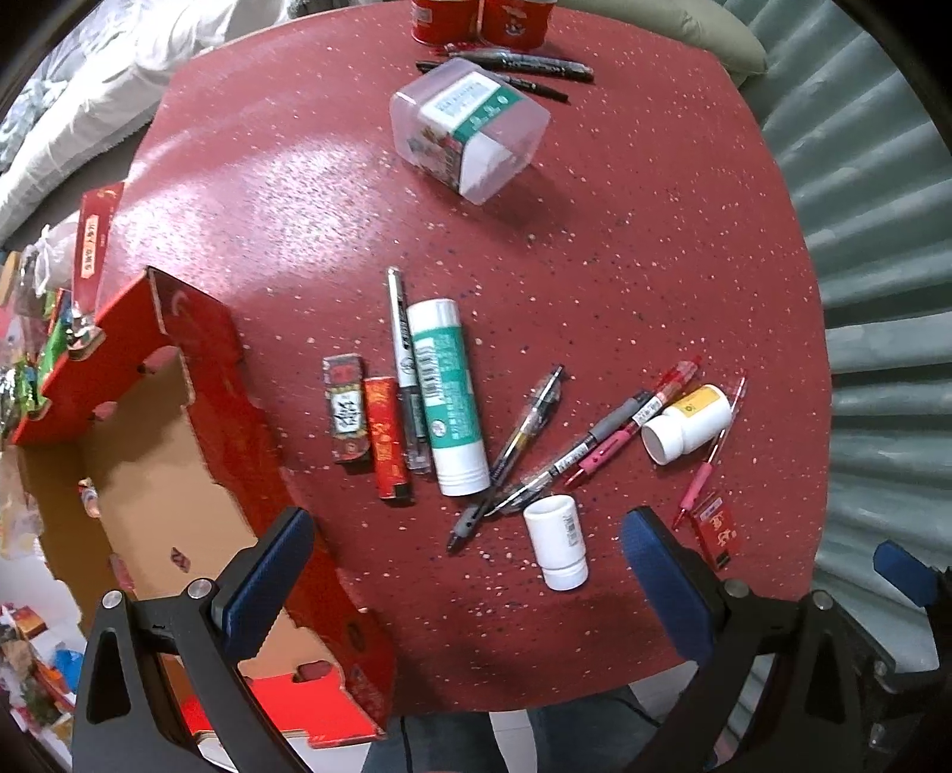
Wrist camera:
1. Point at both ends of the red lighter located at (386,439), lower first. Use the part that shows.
(393,502) and (380,376)
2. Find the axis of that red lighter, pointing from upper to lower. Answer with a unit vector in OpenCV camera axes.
[0.09, 1.00, -0.03]
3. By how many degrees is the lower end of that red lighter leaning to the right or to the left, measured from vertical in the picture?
6° right
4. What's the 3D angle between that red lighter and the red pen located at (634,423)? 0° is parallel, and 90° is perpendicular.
56°
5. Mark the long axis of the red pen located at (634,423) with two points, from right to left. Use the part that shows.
(699,355) and (565,488)
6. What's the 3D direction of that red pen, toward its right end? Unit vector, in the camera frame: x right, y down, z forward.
[0.77, -0.63, 0.11]
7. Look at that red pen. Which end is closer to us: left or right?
left
